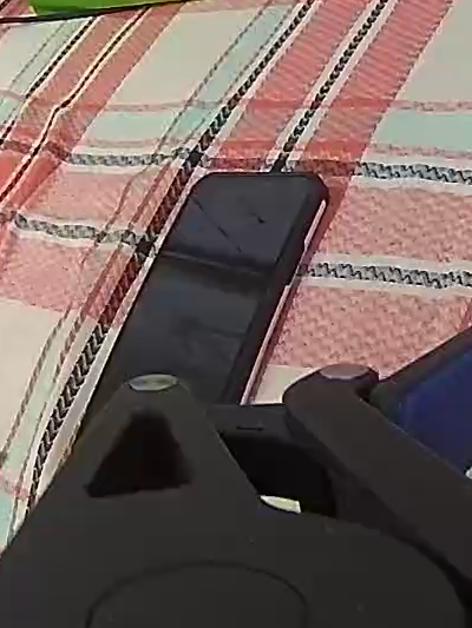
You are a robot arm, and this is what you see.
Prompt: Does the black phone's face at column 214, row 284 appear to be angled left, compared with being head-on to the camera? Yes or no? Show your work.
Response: Normal (right, down, forward): x=-0.50, y=-0.58, z=-0.64
Result: yes

